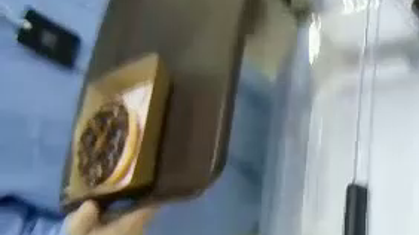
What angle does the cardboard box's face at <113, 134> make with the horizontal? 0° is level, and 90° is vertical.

8°

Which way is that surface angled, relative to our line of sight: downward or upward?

Up

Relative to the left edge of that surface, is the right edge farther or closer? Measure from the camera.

Closer

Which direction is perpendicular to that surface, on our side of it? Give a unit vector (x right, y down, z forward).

(-0.65, -0.40, -0.64)

